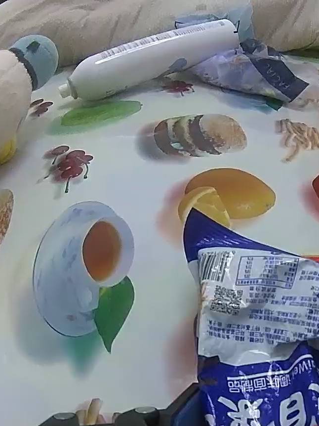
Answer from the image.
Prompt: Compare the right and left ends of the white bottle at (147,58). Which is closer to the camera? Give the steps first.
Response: Ends: right (237,32); left (60,94)
Axis, left to right (right, down, forward): (0.89, -0.44, 0.14)
Result: Left

